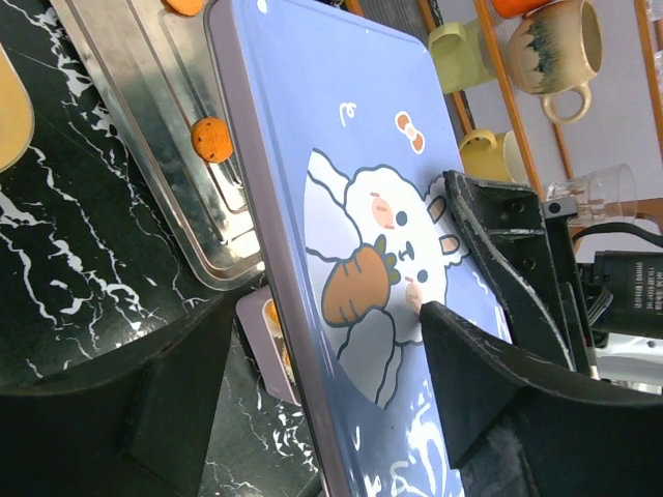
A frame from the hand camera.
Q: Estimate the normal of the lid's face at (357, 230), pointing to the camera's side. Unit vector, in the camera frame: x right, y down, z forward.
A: [0.68, -0.16, -0.72]
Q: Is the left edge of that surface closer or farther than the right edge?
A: closer
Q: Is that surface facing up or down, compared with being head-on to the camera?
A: up
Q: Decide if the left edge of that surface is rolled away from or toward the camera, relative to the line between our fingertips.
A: toward the camera
